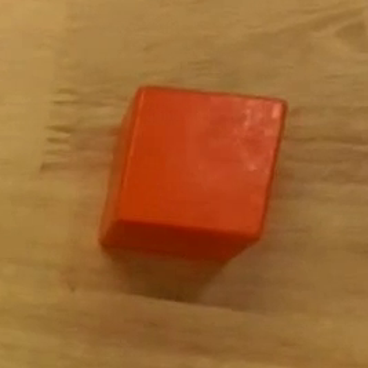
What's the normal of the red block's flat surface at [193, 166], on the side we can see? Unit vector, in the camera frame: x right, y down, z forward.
(0.18, -0.27, -0.95)

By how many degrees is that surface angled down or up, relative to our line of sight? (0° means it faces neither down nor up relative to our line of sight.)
17° up

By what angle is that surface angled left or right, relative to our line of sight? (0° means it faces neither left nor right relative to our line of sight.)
11° right

